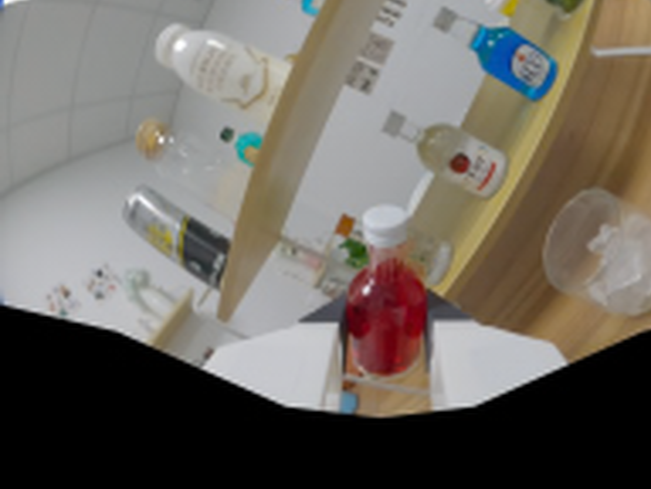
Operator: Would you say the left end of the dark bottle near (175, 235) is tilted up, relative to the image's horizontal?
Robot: Yep.
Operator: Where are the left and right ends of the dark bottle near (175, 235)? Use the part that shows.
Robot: (128, 196) and (227, 269)
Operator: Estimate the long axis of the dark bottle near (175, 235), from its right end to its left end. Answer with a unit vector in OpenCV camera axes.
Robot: [-0.90, -0.43, -0.04]
